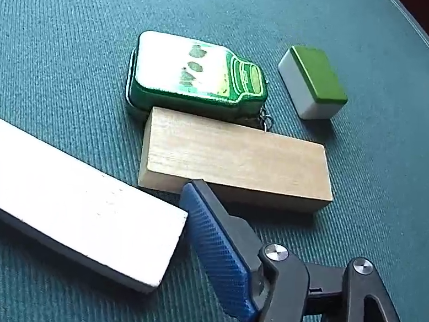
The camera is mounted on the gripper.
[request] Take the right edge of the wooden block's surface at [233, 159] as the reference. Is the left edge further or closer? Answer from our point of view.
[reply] Closer.
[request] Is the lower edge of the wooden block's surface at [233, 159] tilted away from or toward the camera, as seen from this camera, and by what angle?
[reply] Toward the camera by 30°.
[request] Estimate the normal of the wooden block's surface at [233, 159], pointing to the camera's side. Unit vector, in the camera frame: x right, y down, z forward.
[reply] [0.41, -0.44, -0.80]
